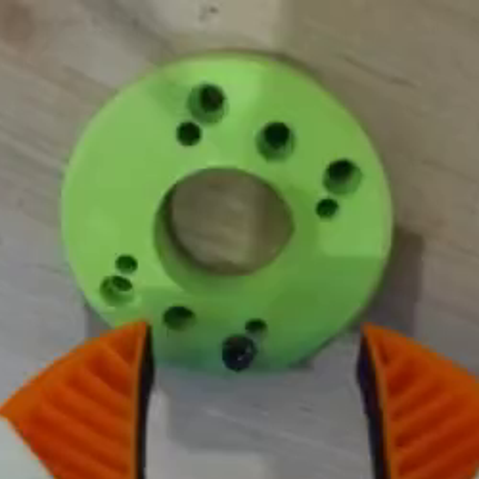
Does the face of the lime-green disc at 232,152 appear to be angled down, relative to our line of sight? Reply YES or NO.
YES

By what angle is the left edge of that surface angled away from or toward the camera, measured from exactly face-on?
1° away from the camera

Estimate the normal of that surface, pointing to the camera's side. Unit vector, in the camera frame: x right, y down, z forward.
x=-0.01, y=0.31, z=-0.95

